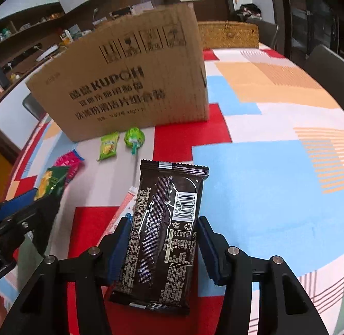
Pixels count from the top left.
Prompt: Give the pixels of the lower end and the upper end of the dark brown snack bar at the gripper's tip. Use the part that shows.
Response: [149, 312] and [175, 161]

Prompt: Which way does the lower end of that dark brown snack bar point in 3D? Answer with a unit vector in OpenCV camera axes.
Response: x=-0.14, y=0.87, z=-0.48

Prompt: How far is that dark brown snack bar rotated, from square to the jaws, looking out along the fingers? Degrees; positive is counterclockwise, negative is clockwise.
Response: -12

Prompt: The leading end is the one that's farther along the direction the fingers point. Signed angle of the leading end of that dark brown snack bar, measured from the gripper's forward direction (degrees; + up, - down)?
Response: 50

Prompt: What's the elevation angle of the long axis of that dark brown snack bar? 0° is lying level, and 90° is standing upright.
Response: 3 degrees.

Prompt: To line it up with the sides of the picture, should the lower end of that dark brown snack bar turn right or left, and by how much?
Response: Turn it 10 degrees right.

